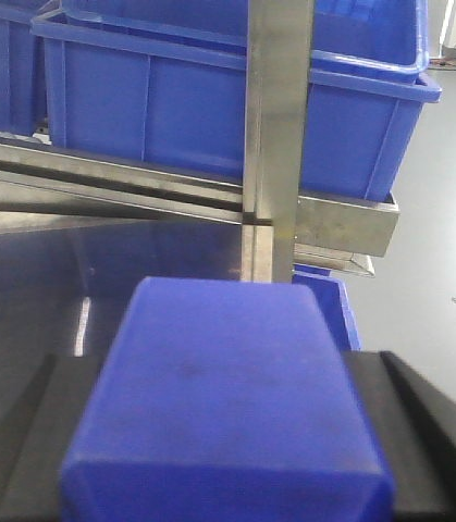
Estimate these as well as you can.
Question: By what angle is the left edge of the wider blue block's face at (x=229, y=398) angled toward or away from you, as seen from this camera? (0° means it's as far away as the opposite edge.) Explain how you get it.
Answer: Normal (right, down, forward): [0.02, -0.91, -0.42]
Result: 2° toward me

